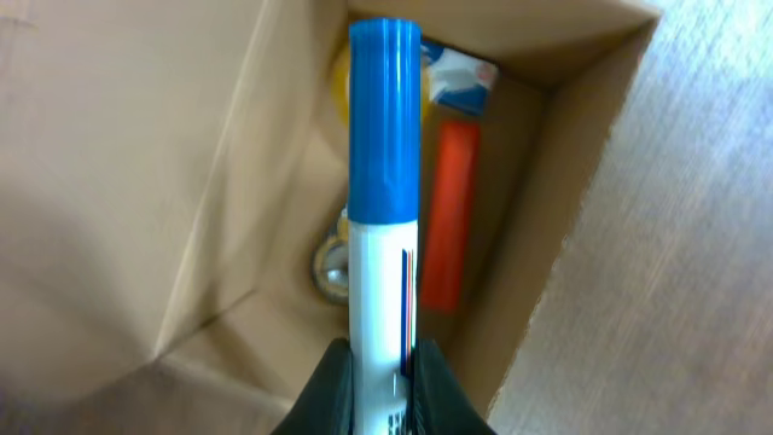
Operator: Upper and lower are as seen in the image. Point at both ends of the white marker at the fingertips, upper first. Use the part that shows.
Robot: column 384, row 19 and column 383, row 434
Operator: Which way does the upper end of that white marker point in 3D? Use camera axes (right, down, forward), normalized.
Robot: [0.00, -1.00, -0.08]
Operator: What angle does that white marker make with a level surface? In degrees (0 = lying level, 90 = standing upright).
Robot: 1°.
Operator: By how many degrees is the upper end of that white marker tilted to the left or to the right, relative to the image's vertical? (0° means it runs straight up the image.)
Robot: 0°.
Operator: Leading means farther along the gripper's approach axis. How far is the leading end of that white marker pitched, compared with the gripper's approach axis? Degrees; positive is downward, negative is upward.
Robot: -69
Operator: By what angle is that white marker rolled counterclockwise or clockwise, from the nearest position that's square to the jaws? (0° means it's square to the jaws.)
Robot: 0°.
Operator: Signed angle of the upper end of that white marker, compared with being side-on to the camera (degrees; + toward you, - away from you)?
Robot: 8
